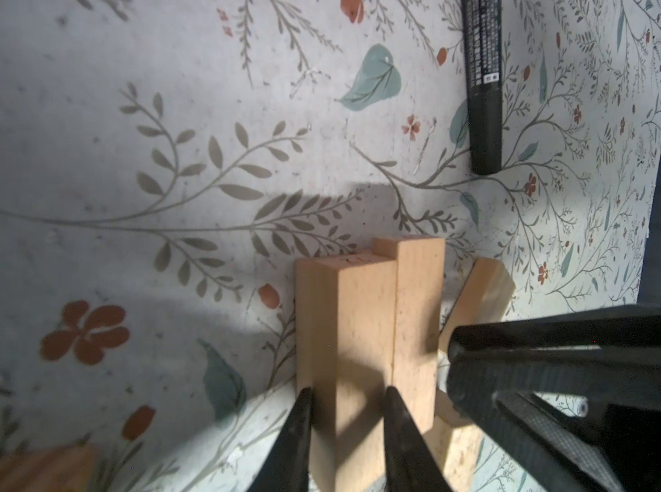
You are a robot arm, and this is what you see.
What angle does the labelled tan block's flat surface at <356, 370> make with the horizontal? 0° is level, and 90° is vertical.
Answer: 2°.
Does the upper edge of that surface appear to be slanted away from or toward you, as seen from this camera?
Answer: Toward.
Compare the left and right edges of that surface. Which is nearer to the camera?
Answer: Left.
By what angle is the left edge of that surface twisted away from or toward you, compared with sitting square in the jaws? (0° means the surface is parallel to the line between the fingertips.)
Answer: 32° toward.
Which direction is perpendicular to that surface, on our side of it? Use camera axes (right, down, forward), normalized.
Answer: (0.48, 0.12, -0.87)
